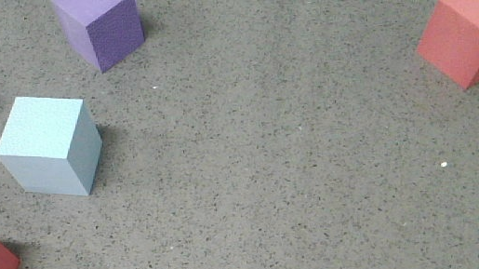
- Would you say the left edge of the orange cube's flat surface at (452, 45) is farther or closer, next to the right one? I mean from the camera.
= Farther
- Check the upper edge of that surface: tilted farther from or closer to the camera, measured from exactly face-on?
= Closer
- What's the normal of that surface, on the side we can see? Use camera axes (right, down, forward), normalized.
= [-0.82, 0.46, -0.34]
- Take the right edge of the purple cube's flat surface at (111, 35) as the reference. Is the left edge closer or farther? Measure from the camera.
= Closer
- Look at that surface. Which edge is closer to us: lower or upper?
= The upper edge
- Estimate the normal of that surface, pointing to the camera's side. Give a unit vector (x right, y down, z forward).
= [0.74, 0.53, -0.41]
